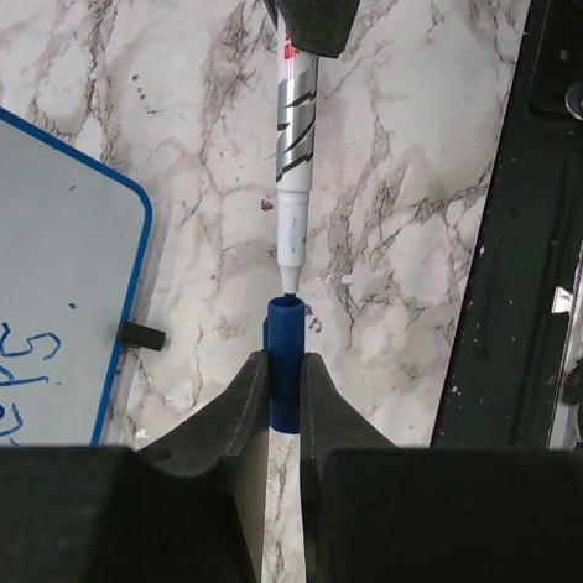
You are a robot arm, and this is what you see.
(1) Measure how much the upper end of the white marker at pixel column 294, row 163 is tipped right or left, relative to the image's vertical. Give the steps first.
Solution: Ends: upper column 300, row 14; lower column 289, row 294
Result: 2 deg right
